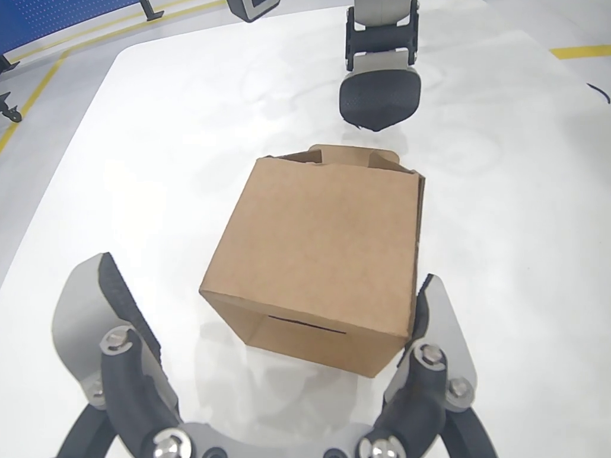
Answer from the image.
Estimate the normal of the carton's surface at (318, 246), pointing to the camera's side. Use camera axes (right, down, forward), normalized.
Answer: x=-0.06, y=-0.57, z=-0.82
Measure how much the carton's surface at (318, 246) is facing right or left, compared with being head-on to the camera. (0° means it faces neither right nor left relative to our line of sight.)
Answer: 1 degree left.
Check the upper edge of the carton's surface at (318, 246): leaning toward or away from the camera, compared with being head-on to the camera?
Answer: Away.
